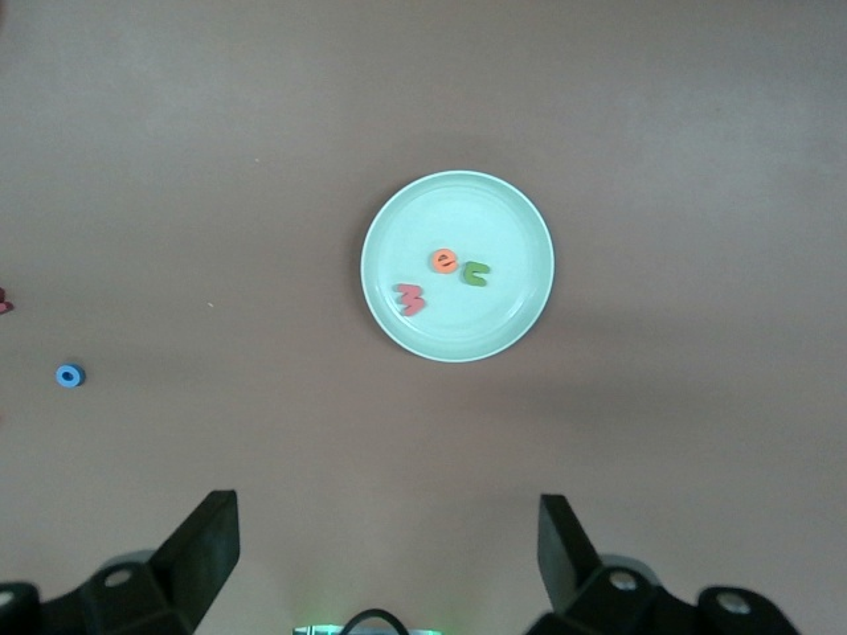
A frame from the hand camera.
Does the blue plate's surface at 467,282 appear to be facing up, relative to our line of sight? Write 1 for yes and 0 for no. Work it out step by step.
Normal (right, down, forward): [0.06, 0.25, -0.97]
Result: 0
